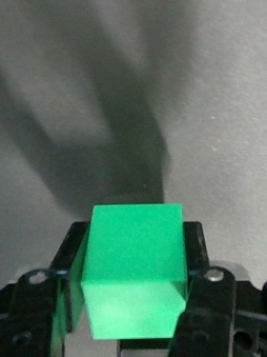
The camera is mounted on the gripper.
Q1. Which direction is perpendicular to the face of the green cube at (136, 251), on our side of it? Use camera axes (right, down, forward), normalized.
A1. [-0.03, -0.71, -0.71]

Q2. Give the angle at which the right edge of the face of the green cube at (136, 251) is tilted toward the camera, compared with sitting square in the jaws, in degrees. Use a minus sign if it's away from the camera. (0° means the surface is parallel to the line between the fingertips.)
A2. -2

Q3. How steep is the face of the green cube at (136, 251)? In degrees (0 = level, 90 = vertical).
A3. 86 degrees

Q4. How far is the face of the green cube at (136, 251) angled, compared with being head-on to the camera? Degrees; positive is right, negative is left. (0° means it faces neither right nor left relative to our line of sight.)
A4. -2

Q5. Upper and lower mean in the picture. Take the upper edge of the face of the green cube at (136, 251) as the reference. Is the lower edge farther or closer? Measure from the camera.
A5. Closer

